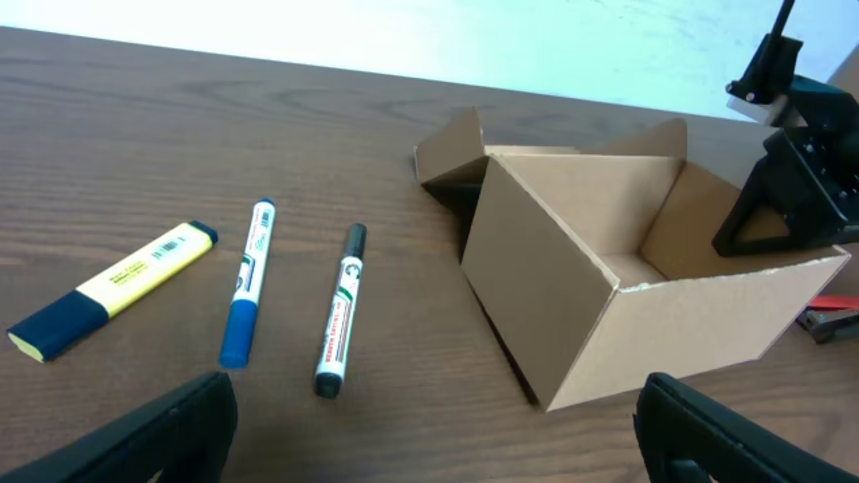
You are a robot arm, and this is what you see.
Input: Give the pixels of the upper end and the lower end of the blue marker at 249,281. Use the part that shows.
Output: 267,198 and 231,368
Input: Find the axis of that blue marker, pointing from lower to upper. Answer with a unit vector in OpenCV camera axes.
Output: x=-0.12, y=-0.71, z=0.70
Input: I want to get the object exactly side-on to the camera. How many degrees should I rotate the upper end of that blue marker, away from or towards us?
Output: Turn it 40° towards us
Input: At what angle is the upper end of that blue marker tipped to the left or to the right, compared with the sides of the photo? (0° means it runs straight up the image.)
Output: 12° right
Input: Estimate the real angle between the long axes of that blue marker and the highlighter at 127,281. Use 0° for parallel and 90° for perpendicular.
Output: 32°
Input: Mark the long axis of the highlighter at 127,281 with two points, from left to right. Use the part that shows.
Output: 22,350 and 211,226
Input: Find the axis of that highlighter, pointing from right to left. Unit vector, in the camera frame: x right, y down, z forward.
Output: x=-0.40, y=0.53, z=-0.75
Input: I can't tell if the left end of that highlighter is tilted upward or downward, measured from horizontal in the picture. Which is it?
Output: Down
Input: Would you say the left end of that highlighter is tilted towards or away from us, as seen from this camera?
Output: Towards
